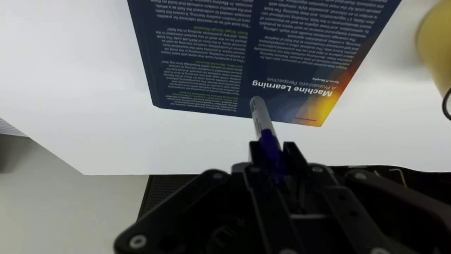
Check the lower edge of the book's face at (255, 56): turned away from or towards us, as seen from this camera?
away
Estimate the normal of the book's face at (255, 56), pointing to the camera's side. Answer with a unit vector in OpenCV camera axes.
[-0.10, 0.81, -0.58]
